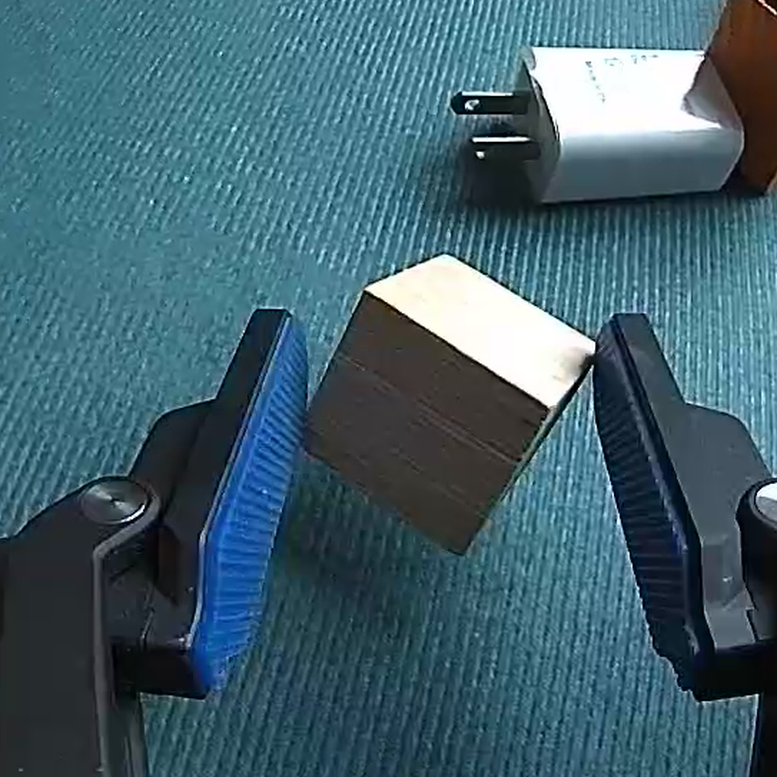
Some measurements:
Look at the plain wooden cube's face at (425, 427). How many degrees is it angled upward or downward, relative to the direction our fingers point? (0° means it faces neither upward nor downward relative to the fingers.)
5 deg up

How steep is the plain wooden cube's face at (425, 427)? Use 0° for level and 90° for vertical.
63 deg

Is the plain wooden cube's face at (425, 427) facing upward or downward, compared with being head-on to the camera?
down

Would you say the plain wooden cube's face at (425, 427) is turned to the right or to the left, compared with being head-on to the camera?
left

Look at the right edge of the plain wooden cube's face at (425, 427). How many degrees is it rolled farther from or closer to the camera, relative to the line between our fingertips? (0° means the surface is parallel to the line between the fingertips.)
28 deg closer

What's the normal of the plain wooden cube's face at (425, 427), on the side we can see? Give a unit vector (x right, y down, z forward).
(-0.50, 0.43, -0.75)

